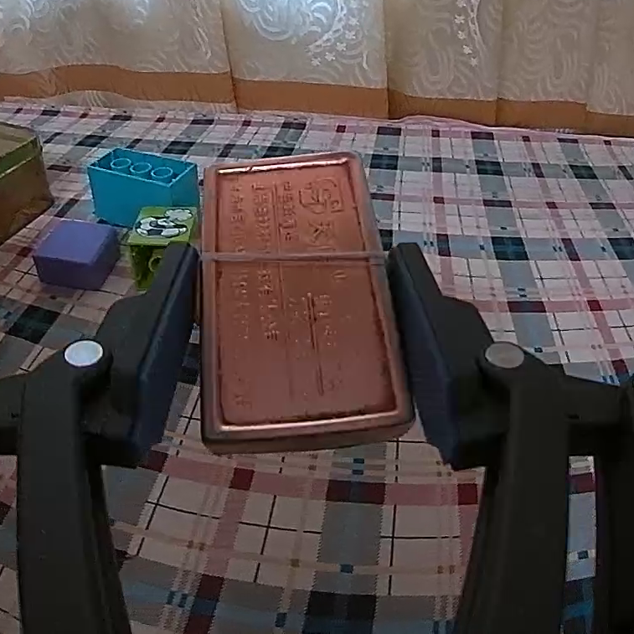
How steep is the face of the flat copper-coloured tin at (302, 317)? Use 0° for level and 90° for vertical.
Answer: 23°
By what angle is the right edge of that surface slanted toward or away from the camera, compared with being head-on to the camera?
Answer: Toward by 2°
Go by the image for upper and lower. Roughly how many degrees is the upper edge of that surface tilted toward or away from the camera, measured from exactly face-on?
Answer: Away by 22°
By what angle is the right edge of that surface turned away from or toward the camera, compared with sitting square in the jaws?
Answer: Toward by 3°
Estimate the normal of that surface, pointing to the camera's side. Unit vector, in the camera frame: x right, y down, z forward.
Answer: (-0.01, -0.38, -0.92)
